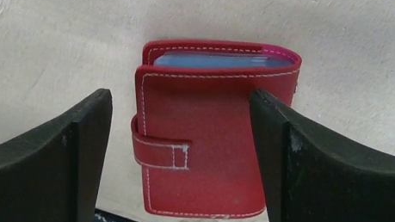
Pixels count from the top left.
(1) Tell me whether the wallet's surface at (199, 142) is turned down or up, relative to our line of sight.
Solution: down
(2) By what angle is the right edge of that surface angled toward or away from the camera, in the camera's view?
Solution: 3° away from the camera
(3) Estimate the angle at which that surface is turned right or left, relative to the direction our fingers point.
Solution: 0°
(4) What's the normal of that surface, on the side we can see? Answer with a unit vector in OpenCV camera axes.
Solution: [0.04, 0.61, -0.79]
